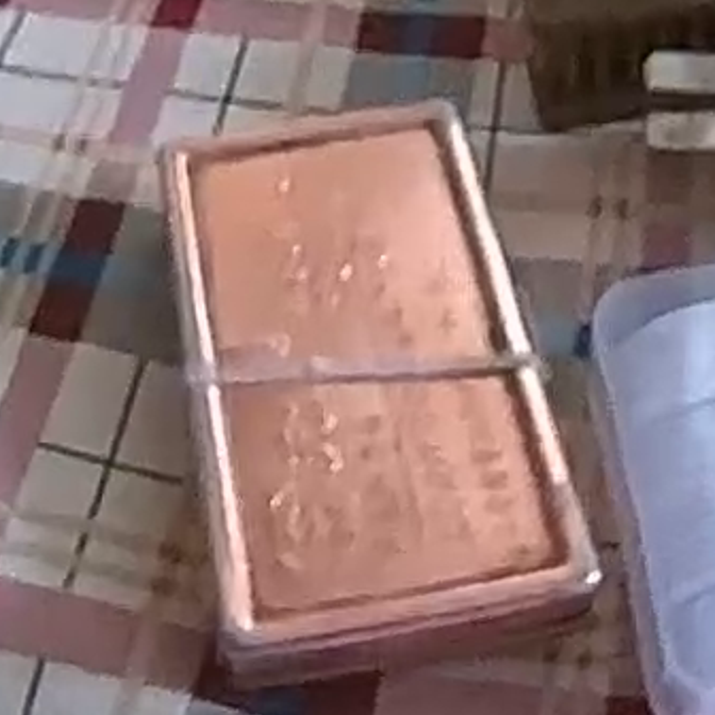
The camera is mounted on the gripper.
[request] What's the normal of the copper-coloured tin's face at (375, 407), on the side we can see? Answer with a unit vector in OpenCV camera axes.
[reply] x=-0.03, y=-0.50, z=-0.86
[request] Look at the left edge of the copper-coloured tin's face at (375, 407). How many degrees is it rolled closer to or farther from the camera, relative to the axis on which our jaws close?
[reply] farther from the camera by 2 degrees
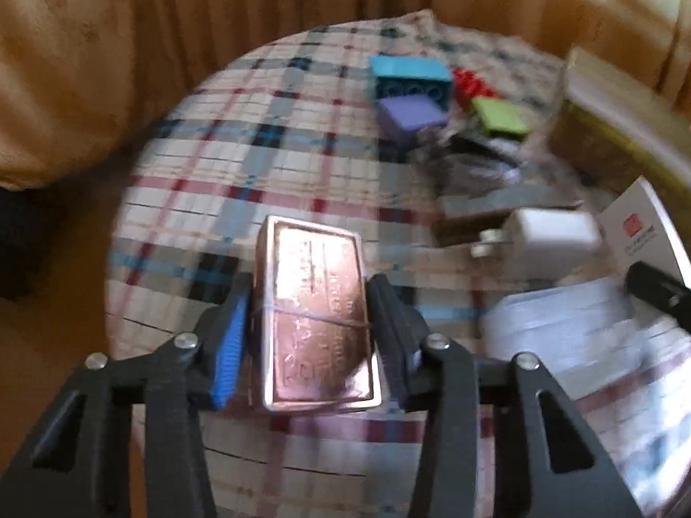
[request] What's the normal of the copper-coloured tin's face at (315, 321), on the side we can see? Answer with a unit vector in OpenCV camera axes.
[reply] x=0.44, y=-0.45, z=-0.78
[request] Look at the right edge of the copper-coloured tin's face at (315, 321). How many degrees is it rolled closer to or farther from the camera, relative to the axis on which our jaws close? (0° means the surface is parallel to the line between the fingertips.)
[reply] farther from the camera by 20 degrees
